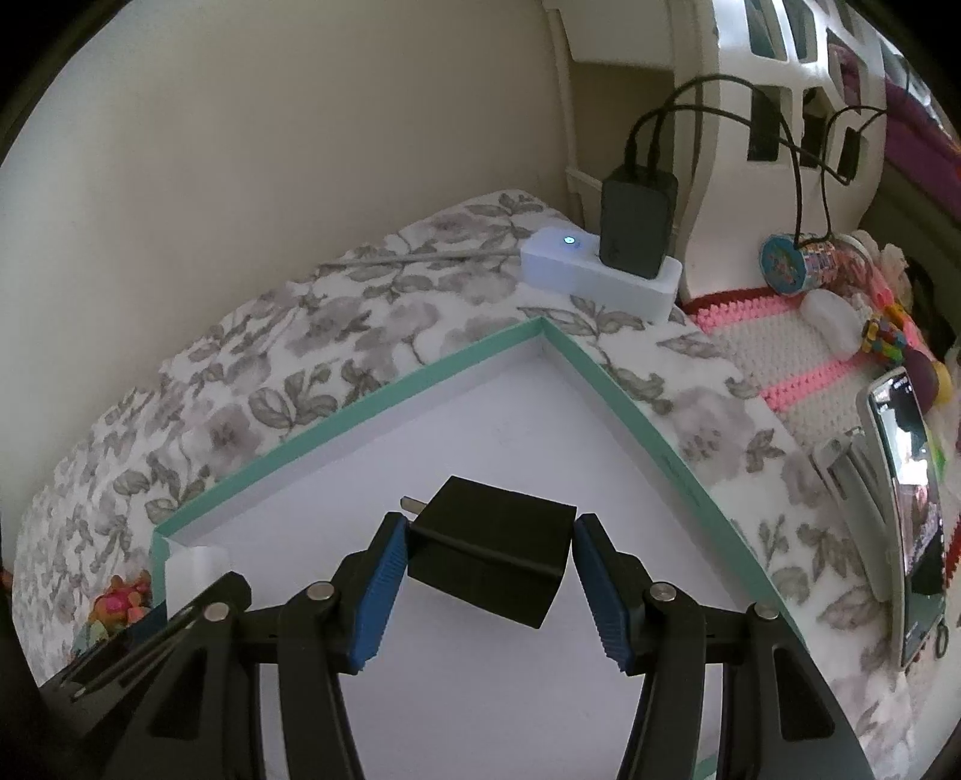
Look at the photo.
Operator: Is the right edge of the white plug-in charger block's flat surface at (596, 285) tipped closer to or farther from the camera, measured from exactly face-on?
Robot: Closer to the camera
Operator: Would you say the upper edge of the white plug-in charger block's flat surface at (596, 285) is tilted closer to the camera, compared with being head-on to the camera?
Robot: Yes
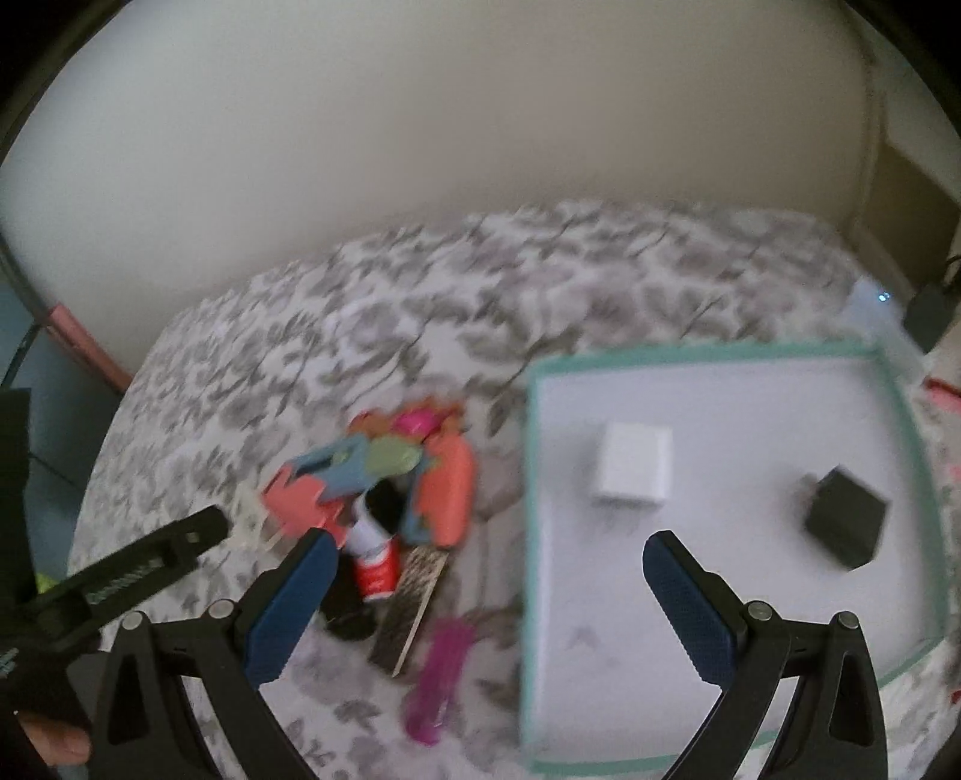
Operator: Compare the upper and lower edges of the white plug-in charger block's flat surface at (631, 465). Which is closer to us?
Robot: The lower edge
